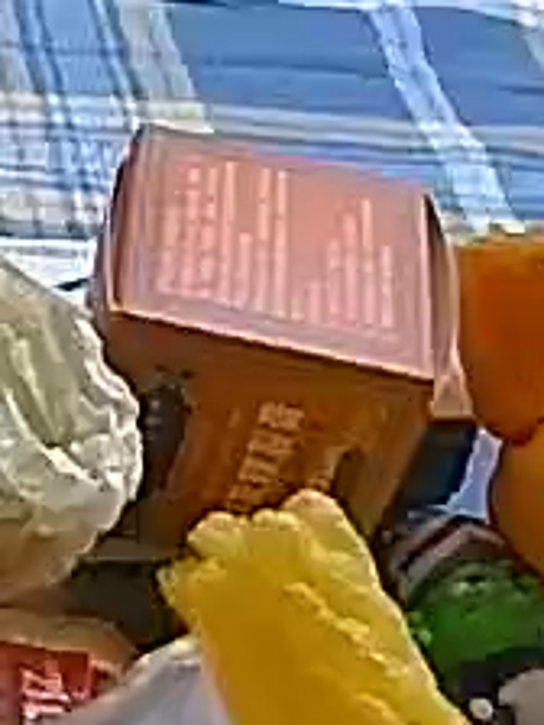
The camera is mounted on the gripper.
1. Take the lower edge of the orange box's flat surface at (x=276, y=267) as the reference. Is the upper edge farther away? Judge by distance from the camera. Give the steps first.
Normal (right, down, forward): (0.26, -0.67, -0.70)
Result: Yes
